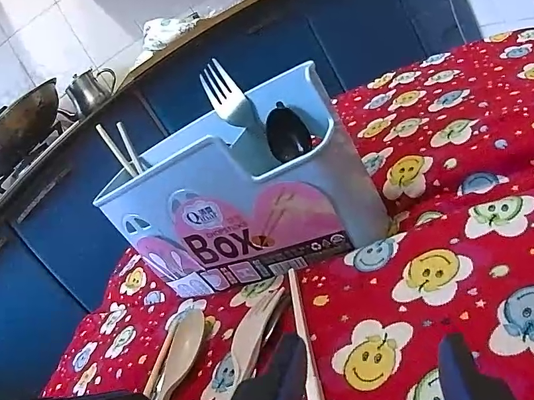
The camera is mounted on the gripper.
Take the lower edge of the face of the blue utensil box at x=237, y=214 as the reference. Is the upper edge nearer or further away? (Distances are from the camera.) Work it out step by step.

Normal (right, down, forward): (-0.26, 0.58, -0.77)
Result: nearer

